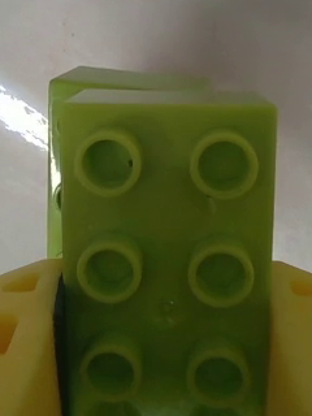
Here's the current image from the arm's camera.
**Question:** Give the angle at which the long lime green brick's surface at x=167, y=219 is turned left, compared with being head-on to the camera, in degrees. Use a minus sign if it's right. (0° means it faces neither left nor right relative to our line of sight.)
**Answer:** 2

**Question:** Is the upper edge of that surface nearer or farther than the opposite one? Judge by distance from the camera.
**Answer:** nearer

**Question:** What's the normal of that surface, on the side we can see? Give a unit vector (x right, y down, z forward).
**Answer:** [-0.05, 0.32, -0.95]

